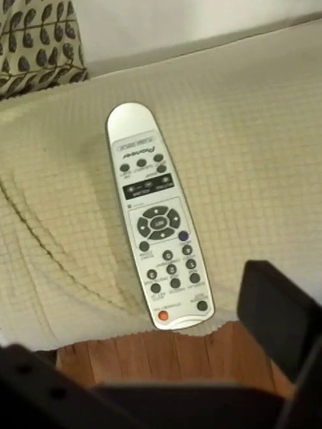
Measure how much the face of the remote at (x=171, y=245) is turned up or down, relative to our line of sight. Down by 7°
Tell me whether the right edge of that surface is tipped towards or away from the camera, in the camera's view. Away from the camera
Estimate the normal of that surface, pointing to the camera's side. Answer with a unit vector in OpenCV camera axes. (0.16, 0.05, -0.99)
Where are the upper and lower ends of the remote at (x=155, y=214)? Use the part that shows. (x=124, y=103) and (x=187, y=327)
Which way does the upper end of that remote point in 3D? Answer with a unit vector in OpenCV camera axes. (-0.26, -0.96, -0.07)
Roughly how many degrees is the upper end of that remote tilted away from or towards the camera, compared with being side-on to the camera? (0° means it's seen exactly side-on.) Towards the camera by 4°
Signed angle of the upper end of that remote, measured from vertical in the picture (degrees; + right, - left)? -16
